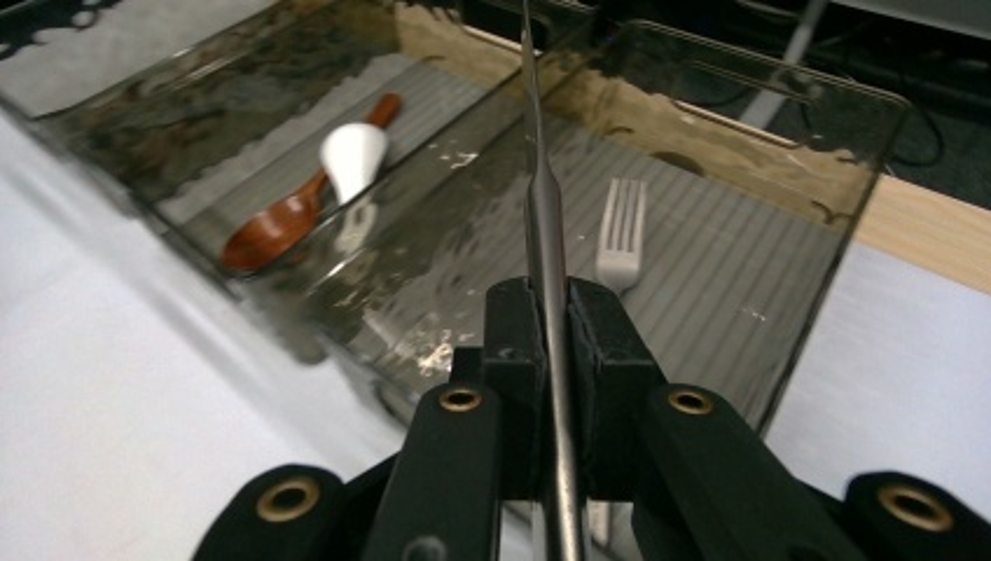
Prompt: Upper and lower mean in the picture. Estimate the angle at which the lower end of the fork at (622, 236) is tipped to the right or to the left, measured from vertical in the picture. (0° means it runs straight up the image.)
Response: left by 6°

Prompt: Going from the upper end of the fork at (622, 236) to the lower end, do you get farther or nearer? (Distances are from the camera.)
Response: nearer

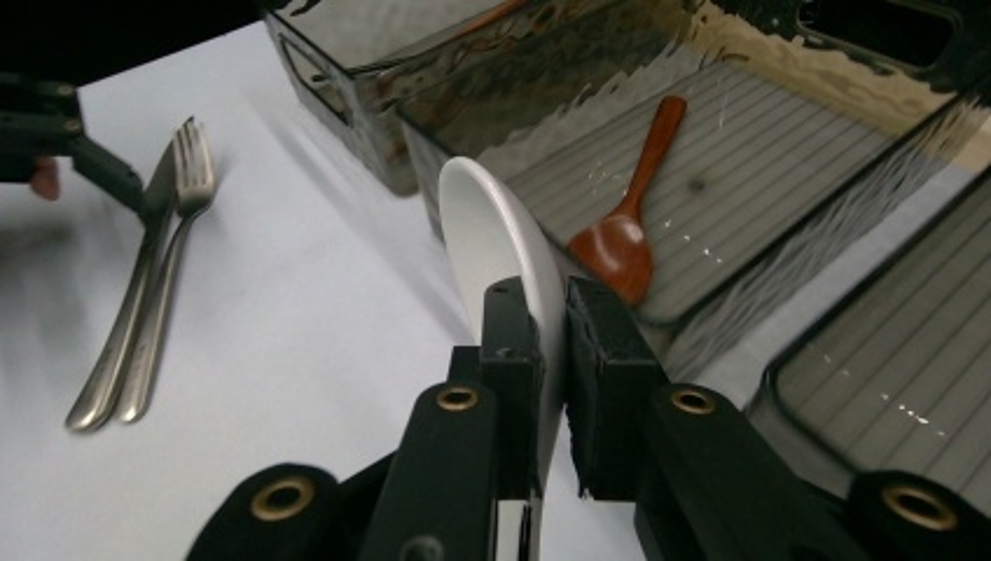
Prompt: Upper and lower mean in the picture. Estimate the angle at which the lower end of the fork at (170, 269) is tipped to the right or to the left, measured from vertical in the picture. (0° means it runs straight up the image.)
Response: left by 15°

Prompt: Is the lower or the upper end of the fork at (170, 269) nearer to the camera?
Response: lower

